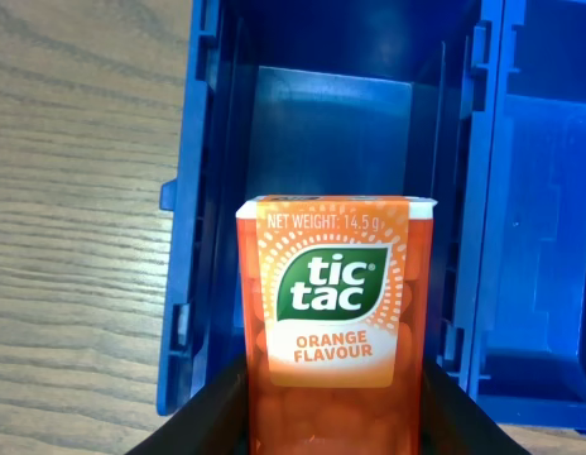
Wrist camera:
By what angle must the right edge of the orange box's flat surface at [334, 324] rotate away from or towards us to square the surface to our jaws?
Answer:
turn it 5° towards us
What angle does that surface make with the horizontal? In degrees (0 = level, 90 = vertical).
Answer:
7°
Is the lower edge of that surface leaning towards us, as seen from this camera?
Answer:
no
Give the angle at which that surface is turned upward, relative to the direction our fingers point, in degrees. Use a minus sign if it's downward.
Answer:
21
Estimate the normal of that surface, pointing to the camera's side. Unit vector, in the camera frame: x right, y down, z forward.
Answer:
[-0.06, 0.11, -0.99]
